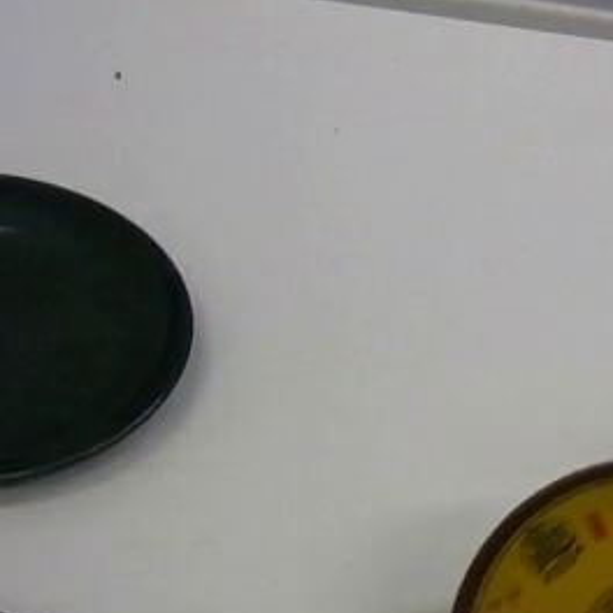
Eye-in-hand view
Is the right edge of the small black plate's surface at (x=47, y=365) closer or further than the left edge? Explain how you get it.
Normal (right, down, forward): [-0.08, -0.63, -0.77]
Result: Closer
